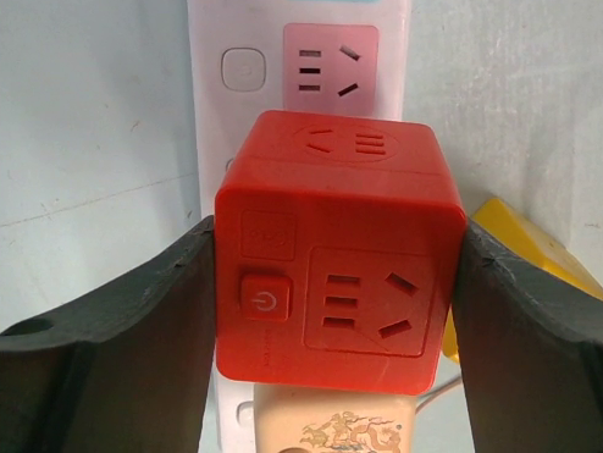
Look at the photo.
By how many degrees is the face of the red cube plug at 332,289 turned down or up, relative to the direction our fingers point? Up by 32 degrees
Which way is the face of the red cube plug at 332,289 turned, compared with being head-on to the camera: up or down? Down
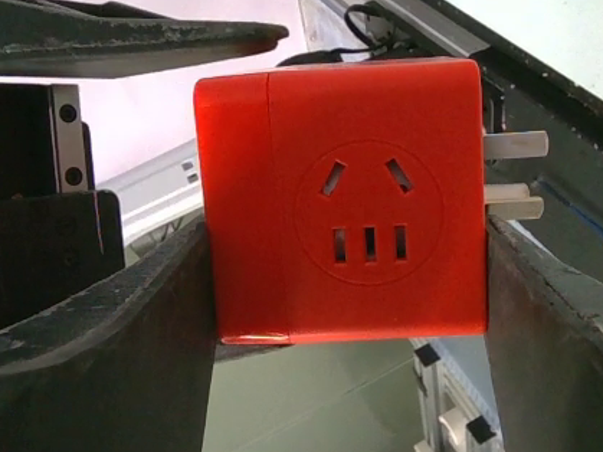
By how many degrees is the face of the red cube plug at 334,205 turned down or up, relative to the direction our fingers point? Up by 45 degrees
